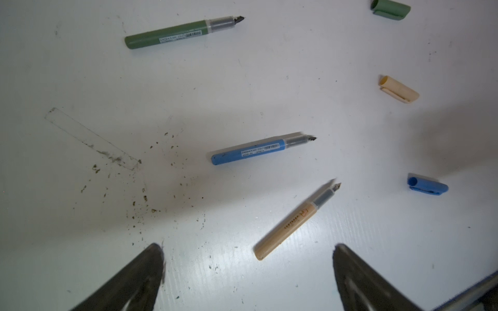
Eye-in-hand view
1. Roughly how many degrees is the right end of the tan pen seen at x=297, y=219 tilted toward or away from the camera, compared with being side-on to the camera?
Away from the camera by 13 degrees.
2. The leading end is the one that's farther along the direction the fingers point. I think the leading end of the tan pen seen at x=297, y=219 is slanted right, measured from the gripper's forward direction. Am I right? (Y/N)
Y
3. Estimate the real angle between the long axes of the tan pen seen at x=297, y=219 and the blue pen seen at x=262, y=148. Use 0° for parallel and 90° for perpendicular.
20 degrees.
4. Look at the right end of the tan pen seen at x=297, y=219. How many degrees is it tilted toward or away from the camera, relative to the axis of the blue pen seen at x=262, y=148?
Toward the camera by 9 degrees.
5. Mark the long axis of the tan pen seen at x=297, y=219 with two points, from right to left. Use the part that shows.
x=339, y=182 and x=255, y=255
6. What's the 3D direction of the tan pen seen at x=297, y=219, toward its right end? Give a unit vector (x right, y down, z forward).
x=0.82, y=-0.55, z=0.19
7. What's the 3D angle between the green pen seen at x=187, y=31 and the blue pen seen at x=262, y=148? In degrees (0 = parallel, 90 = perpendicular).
9 degrees.
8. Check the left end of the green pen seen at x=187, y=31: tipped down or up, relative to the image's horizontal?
Down.
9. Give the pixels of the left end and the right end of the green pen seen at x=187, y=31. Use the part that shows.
x=126, y=44 and x=244, y=18
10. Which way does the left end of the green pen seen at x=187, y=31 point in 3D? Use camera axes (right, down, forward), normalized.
x=-0.90, y=0.36, z=-0.23
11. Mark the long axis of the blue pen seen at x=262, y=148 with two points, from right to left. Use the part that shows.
x=315, y=135 and x=211, y=161
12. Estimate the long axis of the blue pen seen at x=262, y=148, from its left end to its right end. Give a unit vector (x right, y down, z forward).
x=0.95, y=-0.22, z=0.21
